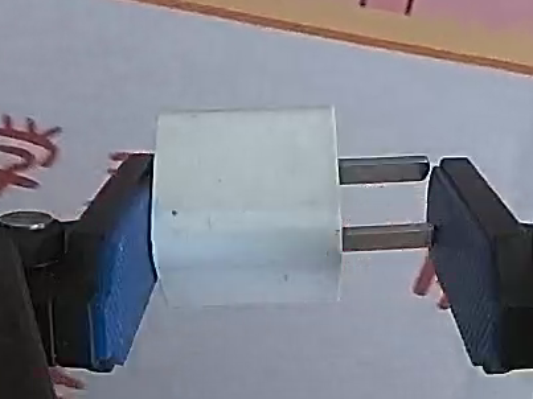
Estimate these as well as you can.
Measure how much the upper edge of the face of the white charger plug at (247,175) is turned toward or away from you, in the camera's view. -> away from me by 30°
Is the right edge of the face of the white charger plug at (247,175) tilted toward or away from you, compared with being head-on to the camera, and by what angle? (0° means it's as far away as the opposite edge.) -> 0°
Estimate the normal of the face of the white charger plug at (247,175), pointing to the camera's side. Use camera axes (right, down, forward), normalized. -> x=0.02, y=-0.48, z=-0.88
